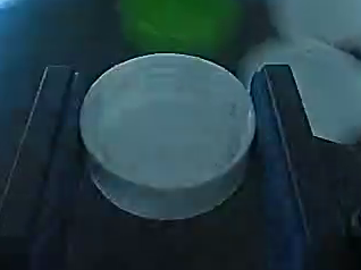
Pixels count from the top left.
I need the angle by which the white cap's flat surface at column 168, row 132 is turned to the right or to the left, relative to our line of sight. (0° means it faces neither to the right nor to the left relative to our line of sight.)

4 degrees left

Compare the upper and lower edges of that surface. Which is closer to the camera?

lower

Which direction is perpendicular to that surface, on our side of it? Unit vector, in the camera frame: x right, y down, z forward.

x=-0.04, y=-0.64, z=-0.77

